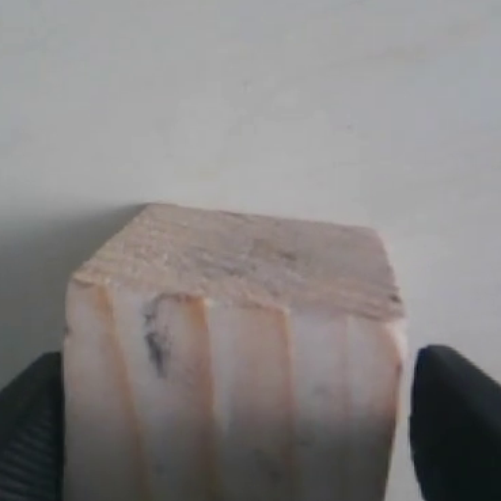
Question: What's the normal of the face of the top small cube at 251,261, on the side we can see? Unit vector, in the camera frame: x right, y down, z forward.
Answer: x=0.09, y=-0.94, z=-0.33

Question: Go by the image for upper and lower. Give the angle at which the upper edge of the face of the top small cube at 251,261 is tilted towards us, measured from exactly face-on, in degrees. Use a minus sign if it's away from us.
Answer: -70

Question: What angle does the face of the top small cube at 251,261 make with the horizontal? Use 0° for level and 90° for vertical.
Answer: 89°.

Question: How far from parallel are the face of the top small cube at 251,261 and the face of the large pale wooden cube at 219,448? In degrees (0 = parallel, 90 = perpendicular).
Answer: 90°.

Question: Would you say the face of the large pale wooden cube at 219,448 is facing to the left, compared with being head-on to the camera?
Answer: Yes.

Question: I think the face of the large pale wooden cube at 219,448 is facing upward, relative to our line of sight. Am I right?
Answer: No.

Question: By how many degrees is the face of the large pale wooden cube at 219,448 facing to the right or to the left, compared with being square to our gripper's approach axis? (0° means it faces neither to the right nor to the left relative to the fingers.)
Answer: 8° left.

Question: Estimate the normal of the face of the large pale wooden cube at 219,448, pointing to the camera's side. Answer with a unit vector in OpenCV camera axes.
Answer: x=-0.10, y=0.32, z=-0.94

